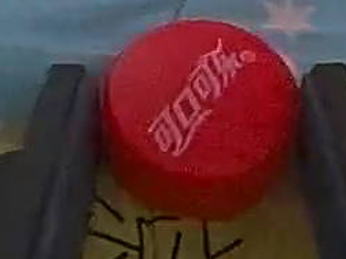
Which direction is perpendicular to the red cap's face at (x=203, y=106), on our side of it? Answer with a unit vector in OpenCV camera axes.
x=0.04, y=-0.48, z=-0.88
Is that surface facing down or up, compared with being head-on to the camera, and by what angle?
Up by 31 degrees
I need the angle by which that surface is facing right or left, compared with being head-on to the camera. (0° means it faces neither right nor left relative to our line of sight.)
Right by 5 degrees
